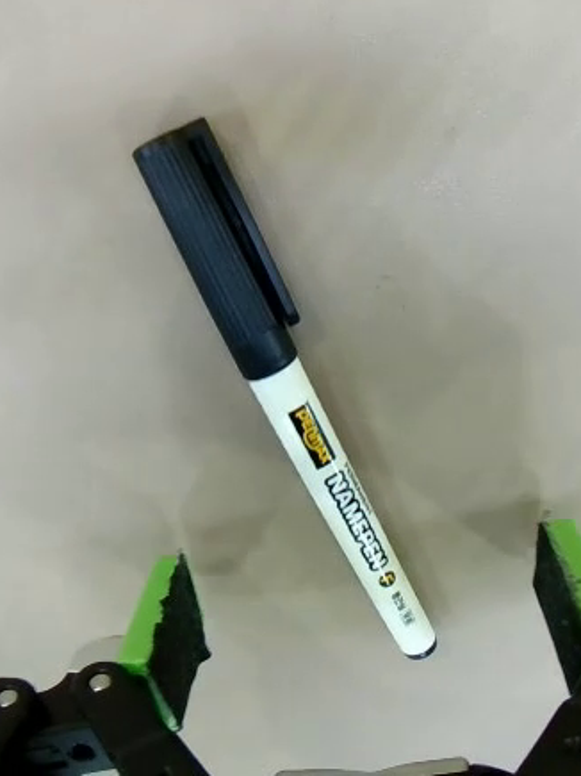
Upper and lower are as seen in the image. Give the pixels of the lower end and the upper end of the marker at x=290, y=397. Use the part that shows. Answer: x=420, y=659 and x=166, y=133
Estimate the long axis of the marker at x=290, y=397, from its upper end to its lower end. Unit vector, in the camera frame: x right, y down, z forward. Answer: [0.41, 0.85, 0.33]
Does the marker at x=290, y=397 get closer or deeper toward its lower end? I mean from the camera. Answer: Deeper
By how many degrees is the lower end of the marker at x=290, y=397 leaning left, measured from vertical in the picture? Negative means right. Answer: -26
